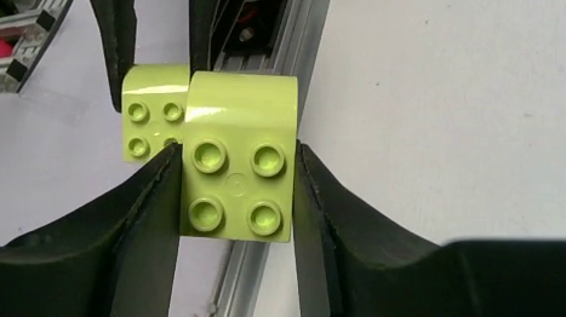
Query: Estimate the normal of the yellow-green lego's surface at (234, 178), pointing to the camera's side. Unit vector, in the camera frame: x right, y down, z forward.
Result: [0.01, 0.11, -0.99]
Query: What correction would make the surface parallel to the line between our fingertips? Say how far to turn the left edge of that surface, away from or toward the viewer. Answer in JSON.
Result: {"turn": "toward", "degrees": 2}
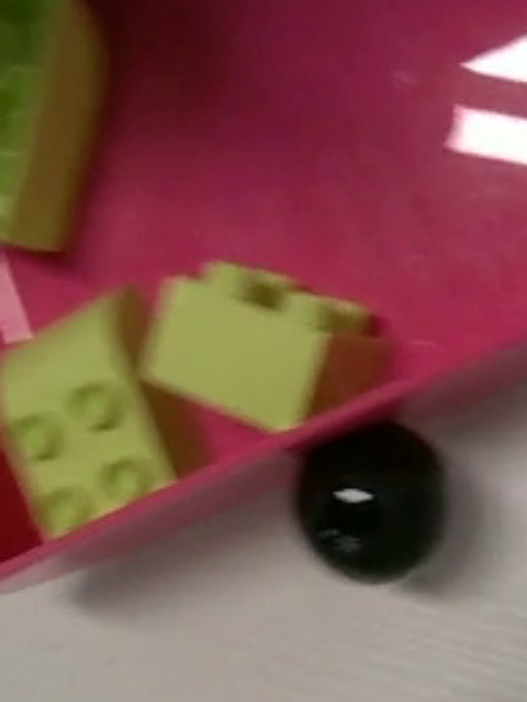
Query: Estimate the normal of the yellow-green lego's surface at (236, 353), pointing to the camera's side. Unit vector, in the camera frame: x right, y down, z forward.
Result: [-0.42, -0.13, -0.90]
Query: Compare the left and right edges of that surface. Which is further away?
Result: Left
